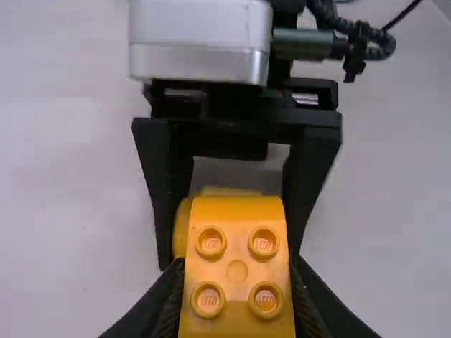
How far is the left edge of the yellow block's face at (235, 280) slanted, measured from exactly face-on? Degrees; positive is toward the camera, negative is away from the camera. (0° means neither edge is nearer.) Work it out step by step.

Normal (right, down, forward): [-0.03, -0.49, -0.87]
Result: 0

